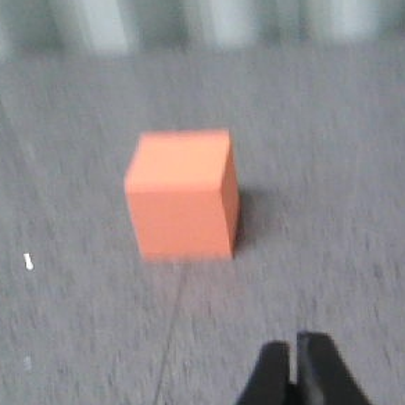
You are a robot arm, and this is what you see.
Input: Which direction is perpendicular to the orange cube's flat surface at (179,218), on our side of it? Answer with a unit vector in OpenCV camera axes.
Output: (-0.13, 0.62, -0.78)
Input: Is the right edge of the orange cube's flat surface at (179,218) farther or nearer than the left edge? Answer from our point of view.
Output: Nearer
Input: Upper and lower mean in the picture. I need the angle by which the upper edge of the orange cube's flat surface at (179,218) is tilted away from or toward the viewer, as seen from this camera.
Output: Toward by 40°
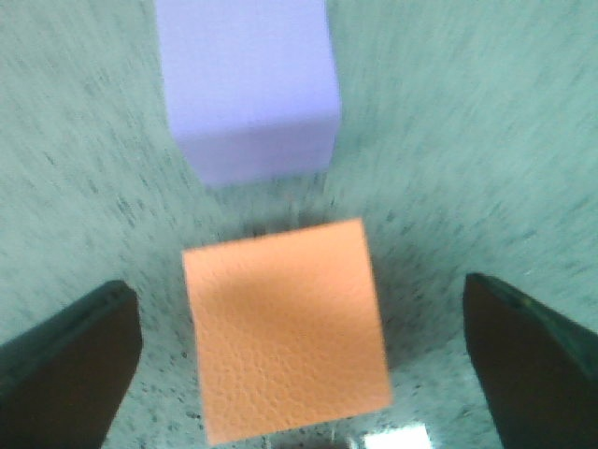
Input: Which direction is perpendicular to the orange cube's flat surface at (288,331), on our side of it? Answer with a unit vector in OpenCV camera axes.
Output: (-0.01, -0.22, -0.98)
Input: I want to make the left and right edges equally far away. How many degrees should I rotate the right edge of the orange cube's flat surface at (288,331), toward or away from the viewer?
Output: Turn it away from the viewer by 2°
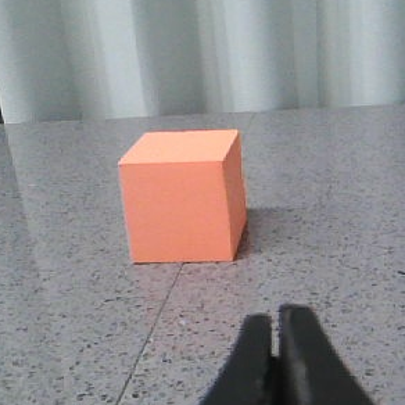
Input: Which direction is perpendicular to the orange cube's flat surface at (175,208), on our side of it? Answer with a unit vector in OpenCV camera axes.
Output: (-0.18, 0.36, -0.91)
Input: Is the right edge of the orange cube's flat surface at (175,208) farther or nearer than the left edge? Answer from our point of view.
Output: Nearer
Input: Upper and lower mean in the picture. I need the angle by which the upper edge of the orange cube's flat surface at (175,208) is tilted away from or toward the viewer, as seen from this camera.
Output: Toward by 22°
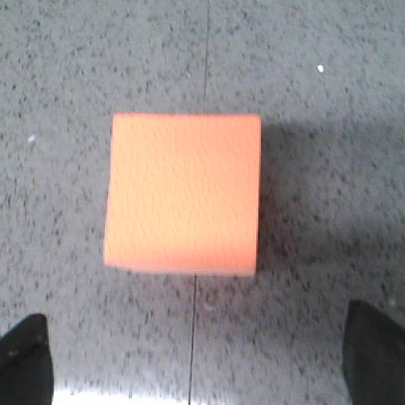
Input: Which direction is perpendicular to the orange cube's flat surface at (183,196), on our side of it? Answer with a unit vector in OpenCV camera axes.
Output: (-0.08, -0.22, -0.97)
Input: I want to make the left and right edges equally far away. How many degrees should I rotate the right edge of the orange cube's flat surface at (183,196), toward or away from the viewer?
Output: Turn it away from the viewer by 7°
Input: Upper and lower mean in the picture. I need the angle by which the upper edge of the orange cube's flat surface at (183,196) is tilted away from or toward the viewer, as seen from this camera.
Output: Away by 14°
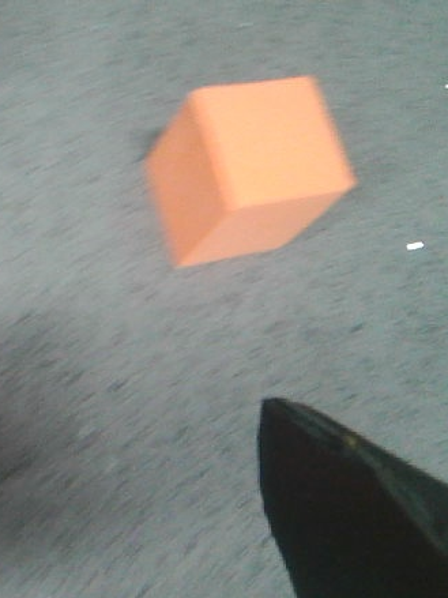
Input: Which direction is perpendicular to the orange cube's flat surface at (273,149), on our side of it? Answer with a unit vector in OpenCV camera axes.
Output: (0.43, -0.34, -0.84)
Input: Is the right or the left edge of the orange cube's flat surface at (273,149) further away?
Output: Right
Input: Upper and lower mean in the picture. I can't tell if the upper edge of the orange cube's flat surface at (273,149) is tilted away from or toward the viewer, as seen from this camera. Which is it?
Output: Away
